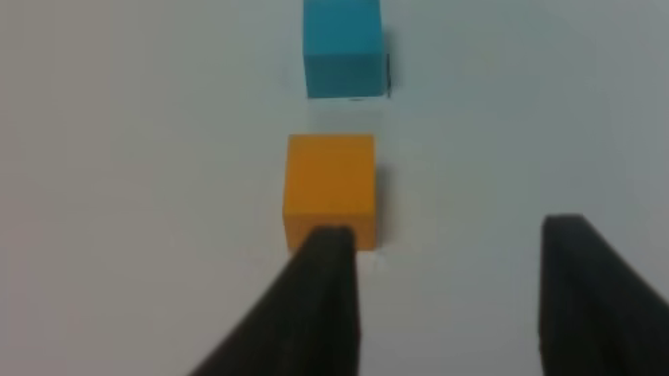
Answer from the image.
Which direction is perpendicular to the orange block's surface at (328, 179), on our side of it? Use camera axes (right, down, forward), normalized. (-0.02, -0.46, -0.89)
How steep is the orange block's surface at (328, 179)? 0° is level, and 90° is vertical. 4 degrees
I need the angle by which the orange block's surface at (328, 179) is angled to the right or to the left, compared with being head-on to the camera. 2 degrees to the left
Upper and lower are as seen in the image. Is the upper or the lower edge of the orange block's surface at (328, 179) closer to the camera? The lower edge
